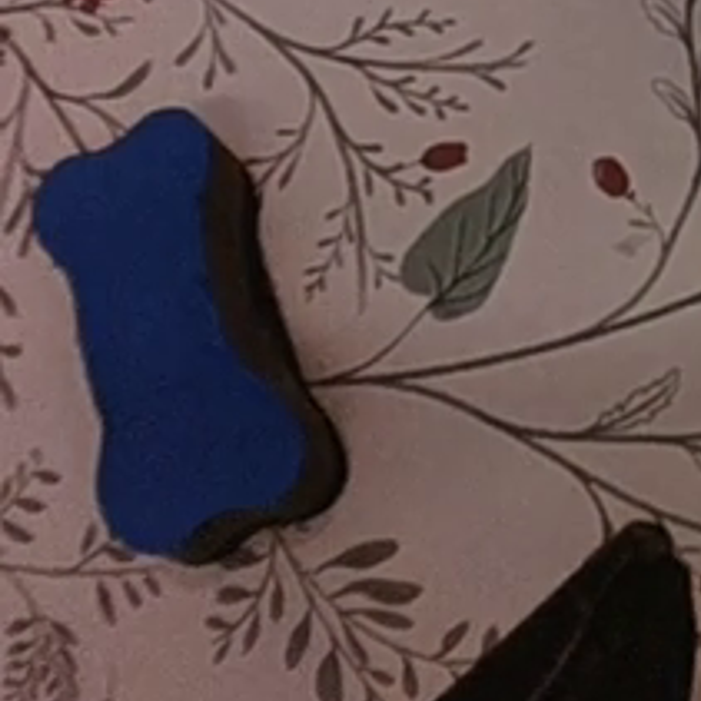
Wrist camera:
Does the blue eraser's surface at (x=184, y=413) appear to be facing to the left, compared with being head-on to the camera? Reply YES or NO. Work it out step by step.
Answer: Normal (right, down, forward): (-0.34, -0.17, -0.93)
Result: YES
